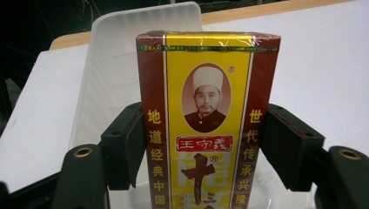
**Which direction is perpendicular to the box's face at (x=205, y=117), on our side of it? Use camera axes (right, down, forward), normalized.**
(0.02, 0.35, -0.94)

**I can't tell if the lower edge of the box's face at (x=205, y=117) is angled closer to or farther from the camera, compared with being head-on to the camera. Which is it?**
farther

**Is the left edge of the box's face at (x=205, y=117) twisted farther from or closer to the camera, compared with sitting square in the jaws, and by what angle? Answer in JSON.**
{"direction": "closer", "degrees": 1}

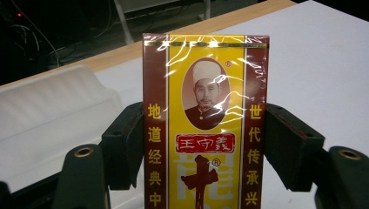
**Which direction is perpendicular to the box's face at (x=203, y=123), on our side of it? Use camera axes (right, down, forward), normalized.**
(0.00, 0.11, -0.99)

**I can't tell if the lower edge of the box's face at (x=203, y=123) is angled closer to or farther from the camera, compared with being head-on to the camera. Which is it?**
farther

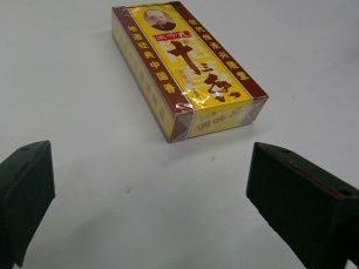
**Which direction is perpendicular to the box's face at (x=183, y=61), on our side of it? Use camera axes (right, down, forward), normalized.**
(0.21, -0.62, -0.75)

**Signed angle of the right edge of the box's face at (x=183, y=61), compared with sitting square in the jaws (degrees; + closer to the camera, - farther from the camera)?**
-3

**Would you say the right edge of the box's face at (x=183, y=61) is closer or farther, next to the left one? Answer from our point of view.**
farther

